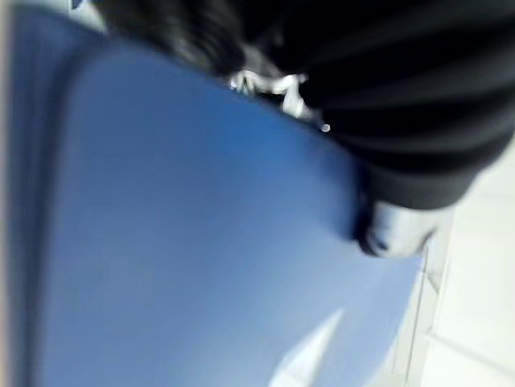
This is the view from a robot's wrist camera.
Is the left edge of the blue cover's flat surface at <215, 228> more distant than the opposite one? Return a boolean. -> false
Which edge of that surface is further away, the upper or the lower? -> lower
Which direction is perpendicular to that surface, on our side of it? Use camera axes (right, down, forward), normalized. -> [0.50, 0.27, -0.82]
